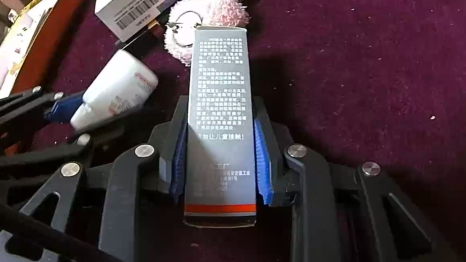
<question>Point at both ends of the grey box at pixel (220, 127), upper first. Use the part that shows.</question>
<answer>(221, 26) and (218, 227)</answer>
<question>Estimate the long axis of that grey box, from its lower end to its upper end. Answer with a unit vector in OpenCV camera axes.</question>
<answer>[-0.01, -0.96, 0.29]</answer>
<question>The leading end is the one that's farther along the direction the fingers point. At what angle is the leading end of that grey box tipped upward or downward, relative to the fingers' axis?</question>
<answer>38 degrees up</answer>
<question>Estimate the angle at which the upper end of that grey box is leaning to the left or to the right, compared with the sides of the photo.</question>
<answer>1 degree right</answer>
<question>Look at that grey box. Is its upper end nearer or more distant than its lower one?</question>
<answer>More distant</answer>
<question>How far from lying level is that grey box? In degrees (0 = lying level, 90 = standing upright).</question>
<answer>1 degree</answer>
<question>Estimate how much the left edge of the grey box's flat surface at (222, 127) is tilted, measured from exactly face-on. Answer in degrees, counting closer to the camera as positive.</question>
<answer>1</answer>
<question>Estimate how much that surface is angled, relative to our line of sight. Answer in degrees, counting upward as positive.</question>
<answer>17</answer>
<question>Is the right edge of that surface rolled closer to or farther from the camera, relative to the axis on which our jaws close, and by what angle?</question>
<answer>0 degrees</answer>
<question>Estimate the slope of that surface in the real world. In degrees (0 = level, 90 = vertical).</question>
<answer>24 degrees</answer>
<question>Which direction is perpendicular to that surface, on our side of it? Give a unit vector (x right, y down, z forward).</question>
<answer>[0.05, -0.29, -0.96]</answer>
